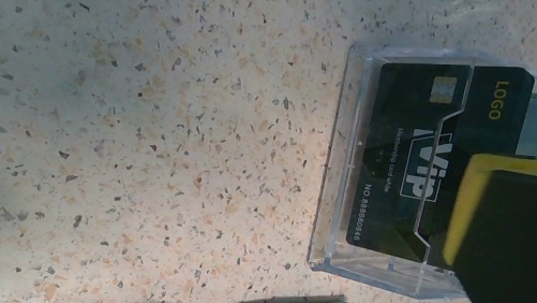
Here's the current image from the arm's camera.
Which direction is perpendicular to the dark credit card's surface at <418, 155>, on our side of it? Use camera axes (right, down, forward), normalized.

(-0.51, -0.16, -0.84)

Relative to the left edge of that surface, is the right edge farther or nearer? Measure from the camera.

Nearer.

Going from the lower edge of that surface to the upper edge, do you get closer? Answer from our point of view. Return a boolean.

False

